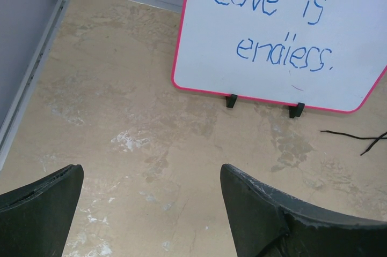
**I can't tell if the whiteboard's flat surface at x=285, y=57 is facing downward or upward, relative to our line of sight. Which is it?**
Down.

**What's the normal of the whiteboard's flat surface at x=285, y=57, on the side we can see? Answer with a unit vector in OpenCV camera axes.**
[0.06, 0.53, -0.85]

